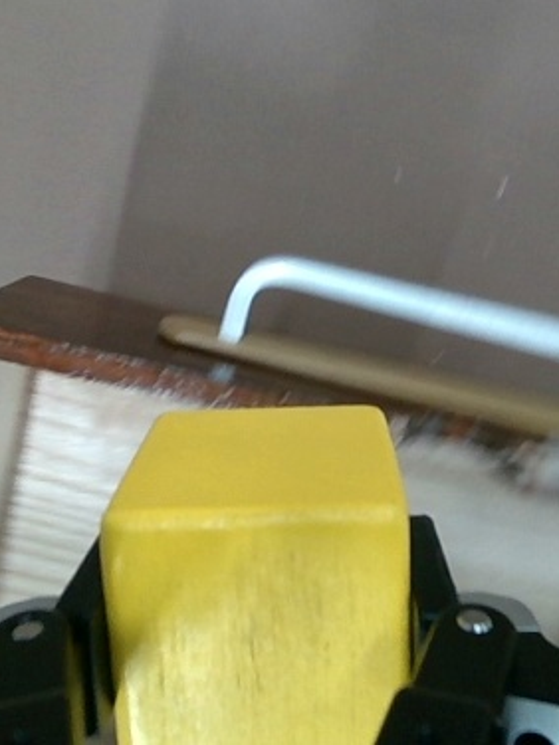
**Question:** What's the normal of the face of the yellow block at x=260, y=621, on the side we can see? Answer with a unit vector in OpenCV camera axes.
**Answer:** (-0.03, 0.23, -0.97)

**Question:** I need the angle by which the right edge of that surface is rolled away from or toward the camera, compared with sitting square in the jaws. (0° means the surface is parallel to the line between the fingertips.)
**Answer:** away from the camera by 1 degree

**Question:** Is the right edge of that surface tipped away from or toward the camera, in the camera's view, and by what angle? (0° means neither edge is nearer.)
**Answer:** toward the camera by 3 degrees

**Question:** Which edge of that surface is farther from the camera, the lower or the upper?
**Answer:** the lower edge

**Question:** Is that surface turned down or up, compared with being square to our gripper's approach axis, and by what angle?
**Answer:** up by 1 degree

